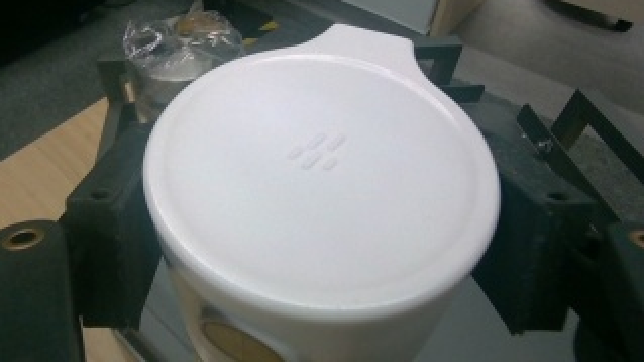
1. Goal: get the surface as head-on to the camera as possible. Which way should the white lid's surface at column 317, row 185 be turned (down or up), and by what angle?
Turn it 35° down.
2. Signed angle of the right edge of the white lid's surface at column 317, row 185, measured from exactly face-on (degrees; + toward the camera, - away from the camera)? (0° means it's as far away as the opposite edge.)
-7
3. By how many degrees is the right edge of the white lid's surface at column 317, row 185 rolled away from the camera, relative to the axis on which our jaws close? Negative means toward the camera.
0
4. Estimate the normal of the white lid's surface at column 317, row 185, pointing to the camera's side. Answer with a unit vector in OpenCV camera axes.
(0.11, -0.58, -0.81)
